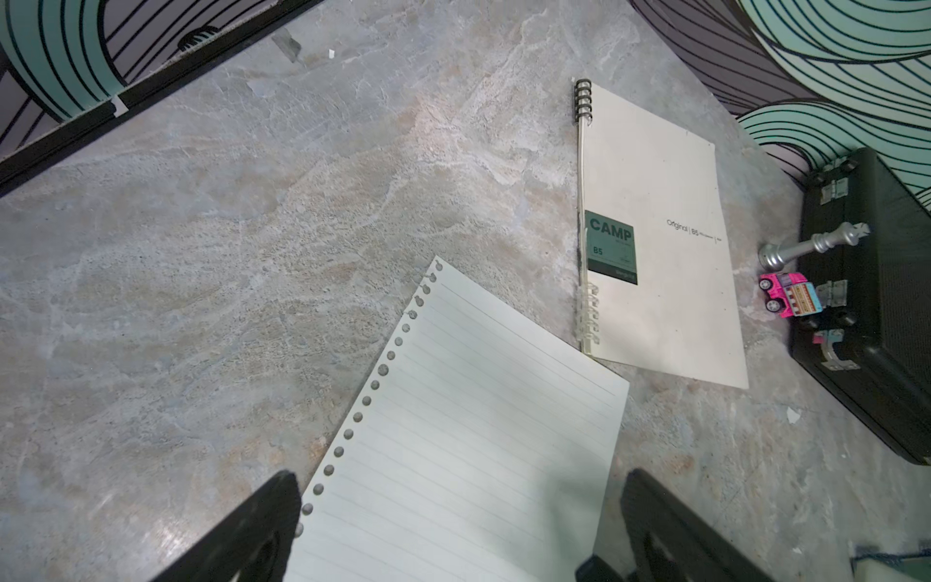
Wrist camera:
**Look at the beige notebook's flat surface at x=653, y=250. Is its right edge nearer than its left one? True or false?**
false

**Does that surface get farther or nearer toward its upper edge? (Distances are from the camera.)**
farther

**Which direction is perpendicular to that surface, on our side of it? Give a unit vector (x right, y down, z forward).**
(0.34, -0.27, -0.90)

